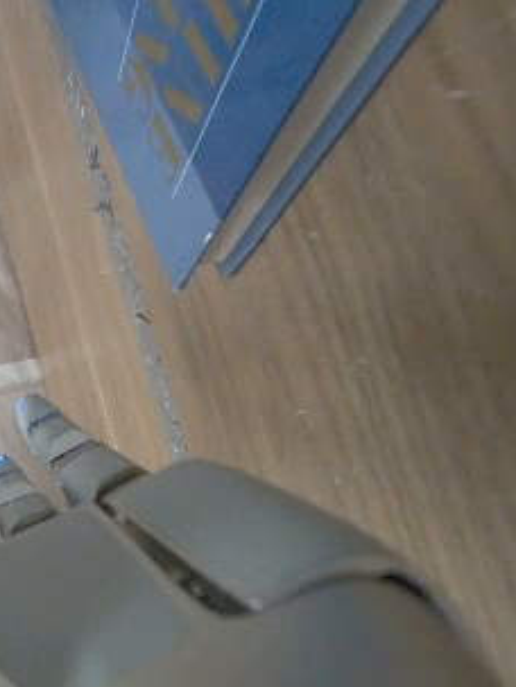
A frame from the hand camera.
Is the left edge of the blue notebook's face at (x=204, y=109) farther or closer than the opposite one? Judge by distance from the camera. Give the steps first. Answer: Normal (right, down, forward): (-0.81, 0.23, -0.54)
Result: Farther.
